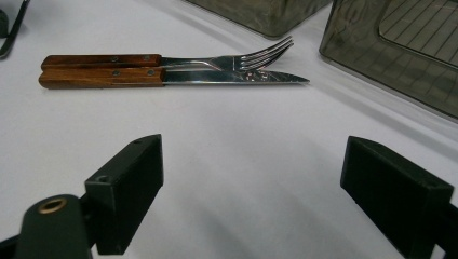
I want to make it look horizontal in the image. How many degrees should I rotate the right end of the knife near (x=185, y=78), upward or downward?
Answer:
0 degrees
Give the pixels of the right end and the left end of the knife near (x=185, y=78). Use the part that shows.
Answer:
(x=308, y=78) and (x=38, y=78)
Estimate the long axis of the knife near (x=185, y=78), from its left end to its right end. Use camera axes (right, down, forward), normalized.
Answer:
[1.00, 0.01, -0.03]
